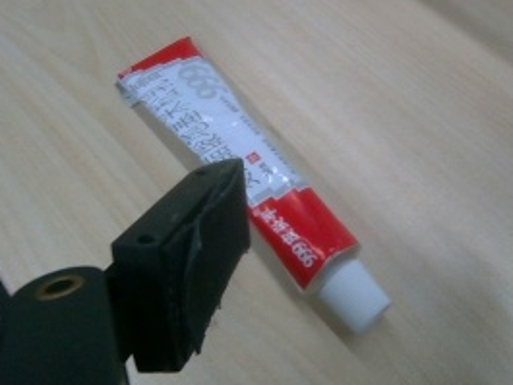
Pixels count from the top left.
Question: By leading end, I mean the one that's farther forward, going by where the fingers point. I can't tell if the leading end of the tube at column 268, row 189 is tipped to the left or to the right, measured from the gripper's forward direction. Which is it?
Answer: To the left

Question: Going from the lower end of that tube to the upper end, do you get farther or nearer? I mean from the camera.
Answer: Farther

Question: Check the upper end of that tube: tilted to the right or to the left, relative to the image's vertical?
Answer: To the left

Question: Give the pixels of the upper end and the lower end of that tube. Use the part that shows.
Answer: column 154, row 51 and column 377, row 319

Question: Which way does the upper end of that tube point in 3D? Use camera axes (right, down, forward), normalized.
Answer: x=-0.54, y=-0.69, z=0.48

